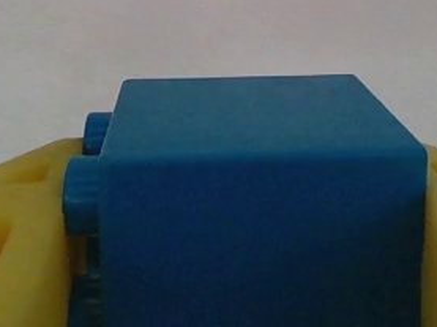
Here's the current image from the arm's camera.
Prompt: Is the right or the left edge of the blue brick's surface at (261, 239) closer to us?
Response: the left edge

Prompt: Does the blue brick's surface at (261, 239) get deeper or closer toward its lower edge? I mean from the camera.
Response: deeper

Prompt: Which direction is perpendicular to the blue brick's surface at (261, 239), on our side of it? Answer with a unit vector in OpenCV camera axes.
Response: (0.08, 0.47, -0.88)

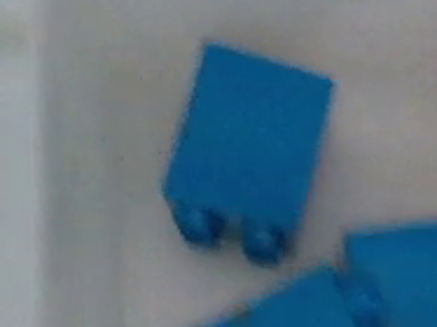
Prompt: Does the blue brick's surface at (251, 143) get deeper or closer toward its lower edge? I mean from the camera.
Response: closer

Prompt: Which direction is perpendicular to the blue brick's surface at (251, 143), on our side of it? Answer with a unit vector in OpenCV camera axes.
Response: (-0.02, -0.29, -0.96)

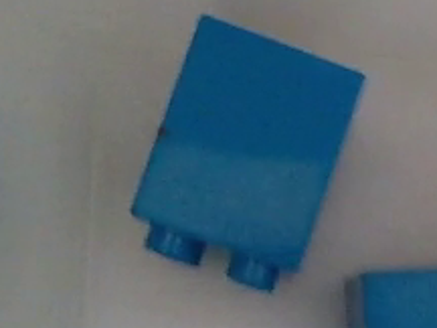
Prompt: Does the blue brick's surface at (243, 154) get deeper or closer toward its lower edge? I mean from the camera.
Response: closer

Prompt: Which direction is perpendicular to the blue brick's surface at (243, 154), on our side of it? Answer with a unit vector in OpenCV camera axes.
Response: (-0.01, -0.16, -0.99)

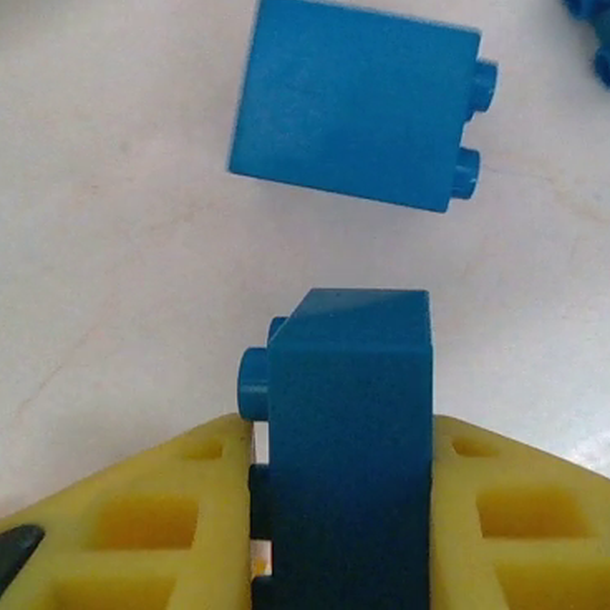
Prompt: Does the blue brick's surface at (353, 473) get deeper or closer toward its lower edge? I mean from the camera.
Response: deeper

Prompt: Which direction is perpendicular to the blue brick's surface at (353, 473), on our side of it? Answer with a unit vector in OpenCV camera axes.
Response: (-0.14, 0.17, -0.98)

